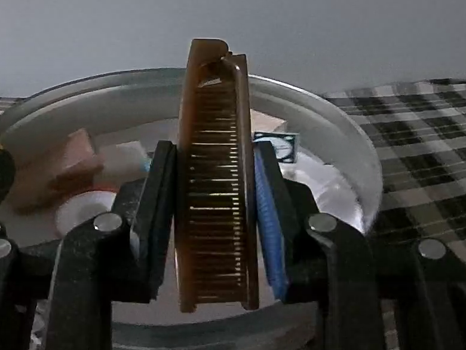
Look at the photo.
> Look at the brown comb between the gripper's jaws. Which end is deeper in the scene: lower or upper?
upper
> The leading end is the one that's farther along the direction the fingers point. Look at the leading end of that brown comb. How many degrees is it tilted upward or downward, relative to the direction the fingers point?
38° up
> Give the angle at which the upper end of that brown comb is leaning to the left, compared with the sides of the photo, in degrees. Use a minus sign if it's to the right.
0
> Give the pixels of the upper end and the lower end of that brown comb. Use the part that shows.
(x=216, y=39) and (x=215, y=312)
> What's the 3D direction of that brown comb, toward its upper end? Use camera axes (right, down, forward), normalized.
(-0.02, -0.95, 0.32)
